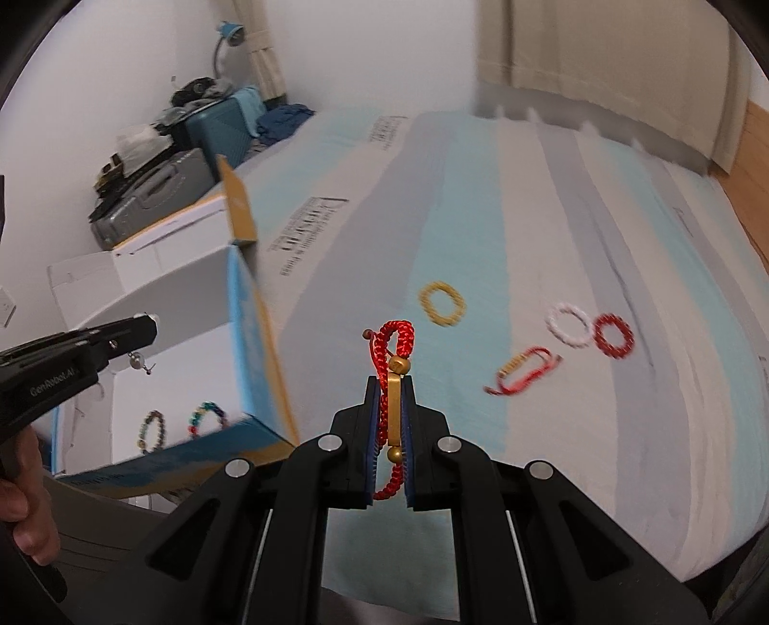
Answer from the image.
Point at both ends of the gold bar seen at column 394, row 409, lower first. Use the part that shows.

column 393, row 446 and column 394, row 371

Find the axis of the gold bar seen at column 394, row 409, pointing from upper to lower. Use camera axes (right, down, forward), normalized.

(0.00, 1.00, 0.00)

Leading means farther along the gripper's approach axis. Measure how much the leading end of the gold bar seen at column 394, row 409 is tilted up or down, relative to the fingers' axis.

Up by 75 degrees.

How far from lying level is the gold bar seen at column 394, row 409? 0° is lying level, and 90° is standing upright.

39 degrees.

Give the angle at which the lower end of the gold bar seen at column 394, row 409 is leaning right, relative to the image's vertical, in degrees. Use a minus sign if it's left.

0

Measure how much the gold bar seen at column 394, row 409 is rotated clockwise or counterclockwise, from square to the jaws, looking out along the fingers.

0 degrees.

